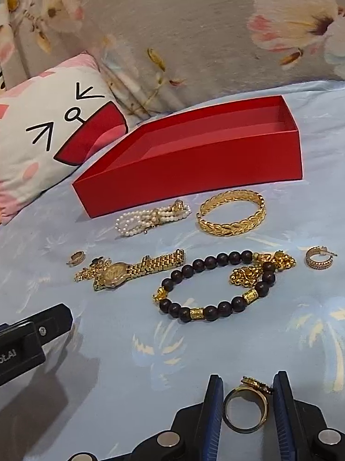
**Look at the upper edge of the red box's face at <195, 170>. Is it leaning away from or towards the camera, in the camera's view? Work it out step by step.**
Normal (right, down, forward): x=-0.22, y=0.60, z=-0.77
Result: towards

